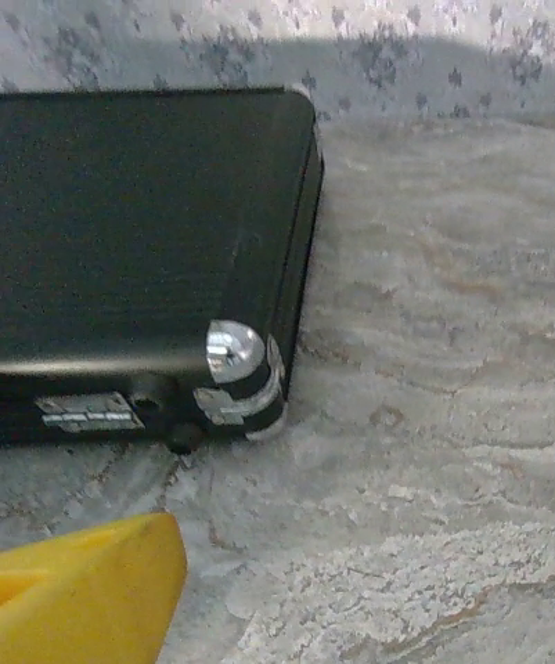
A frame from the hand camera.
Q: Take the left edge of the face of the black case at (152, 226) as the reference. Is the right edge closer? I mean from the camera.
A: Yes
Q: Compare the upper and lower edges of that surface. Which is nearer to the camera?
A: The lower edge
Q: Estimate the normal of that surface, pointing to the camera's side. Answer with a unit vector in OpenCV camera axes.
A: (-0.20, -0.66, -0.72)
